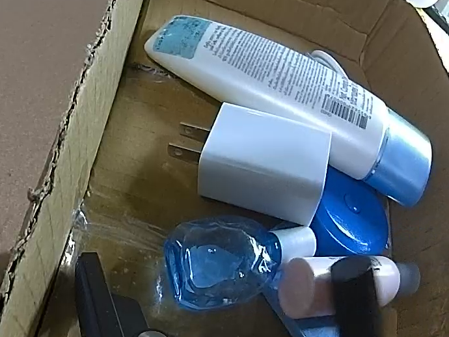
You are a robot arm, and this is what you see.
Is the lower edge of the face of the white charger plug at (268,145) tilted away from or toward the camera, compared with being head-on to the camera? toward
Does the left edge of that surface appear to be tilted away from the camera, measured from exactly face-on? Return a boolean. false
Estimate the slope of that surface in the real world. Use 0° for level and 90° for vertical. 20 degrees
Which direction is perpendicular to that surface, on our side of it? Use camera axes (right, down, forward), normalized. (0.08, -0.62, -0.78)
